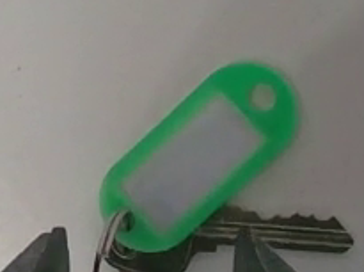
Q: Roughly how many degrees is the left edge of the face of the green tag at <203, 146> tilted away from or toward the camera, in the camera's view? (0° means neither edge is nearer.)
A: away by 6 degrees
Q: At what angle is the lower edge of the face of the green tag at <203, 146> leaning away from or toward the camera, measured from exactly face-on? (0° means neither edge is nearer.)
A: toward by 3 degrees
